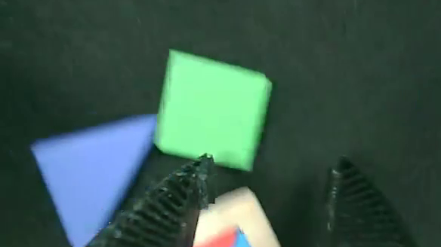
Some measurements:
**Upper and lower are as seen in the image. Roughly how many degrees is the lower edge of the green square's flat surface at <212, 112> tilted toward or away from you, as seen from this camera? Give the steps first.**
Normal (right, down, forward): x=0.00, y=0.21, z=-0.98
Result: away from me by 10 degrees

